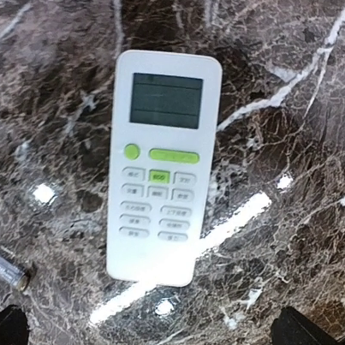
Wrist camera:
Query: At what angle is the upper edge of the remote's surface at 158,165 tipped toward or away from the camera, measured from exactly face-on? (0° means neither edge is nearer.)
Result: 13° toward the camera
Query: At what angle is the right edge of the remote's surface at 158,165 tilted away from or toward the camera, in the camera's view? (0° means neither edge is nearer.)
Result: 4° toward the camera
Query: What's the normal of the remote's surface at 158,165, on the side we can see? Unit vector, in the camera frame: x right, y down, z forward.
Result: (-0.02, 0.25, -0.97)
